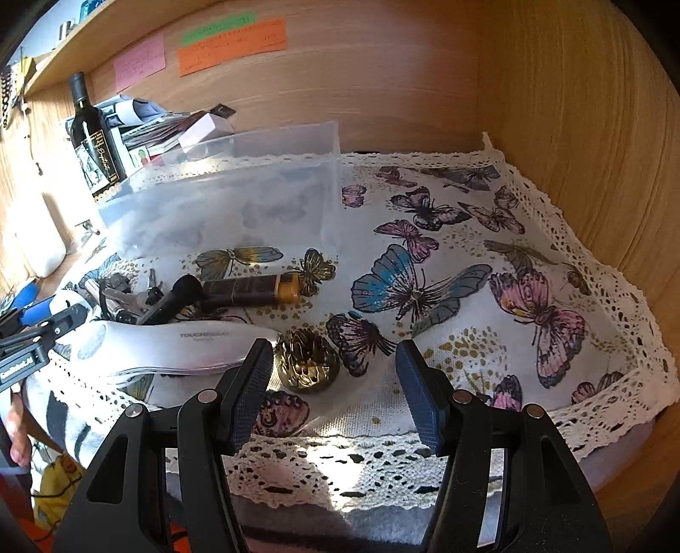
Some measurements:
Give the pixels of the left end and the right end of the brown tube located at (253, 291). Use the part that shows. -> (200, 297) and (307, 285)
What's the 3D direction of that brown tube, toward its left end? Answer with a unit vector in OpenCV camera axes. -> [-0.99, 0.11, -0.05]
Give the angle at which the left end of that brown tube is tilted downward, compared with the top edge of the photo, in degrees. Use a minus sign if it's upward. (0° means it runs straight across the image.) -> 6
